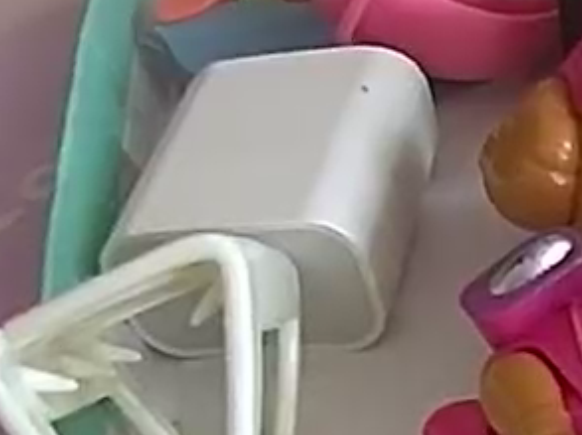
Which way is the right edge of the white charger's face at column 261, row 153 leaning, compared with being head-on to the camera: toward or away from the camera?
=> toward
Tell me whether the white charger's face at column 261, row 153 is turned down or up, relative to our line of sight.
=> up
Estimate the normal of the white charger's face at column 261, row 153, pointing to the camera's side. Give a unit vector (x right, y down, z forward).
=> (-0.26, -0.72, -0.65)
